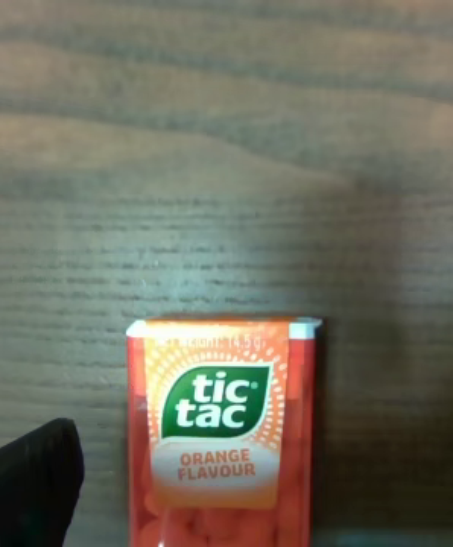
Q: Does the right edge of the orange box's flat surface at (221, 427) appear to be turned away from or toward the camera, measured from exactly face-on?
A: toward
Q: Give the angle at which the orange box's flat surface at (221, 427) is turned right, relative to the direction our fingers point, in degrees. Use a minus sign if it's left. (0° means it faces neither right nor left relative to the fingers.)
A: 1
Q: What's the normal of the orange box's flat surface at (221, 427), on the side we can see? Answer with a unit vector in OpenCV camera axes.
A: (-0.18, -0.02, -0.98)
